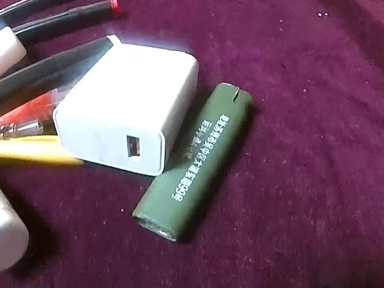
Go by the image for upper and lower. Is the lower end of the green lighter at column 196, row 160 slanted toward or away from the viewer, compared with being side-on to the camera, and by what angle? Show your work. Ends: lower column 154, row 233; upper column 239, row 88
Axis, upper to lower (right, down, forward): x=-0.45, y=0.73, z=-0.52
Result: 32° toward.
